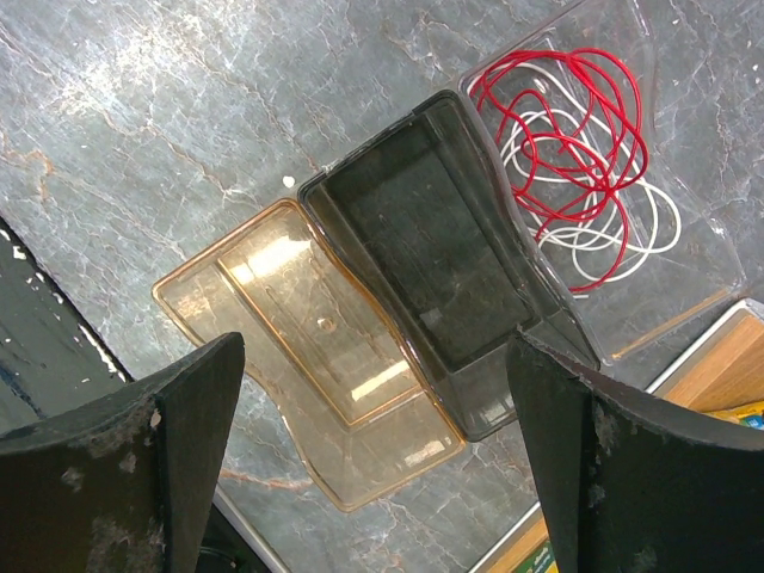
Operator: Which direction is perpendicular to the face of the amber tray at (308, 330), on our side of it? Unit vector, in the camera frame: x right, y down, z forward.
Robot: x=0.06, y=0.31, z=-0.95
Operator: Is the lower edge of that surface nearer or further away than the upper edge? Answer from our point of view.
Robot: Further away
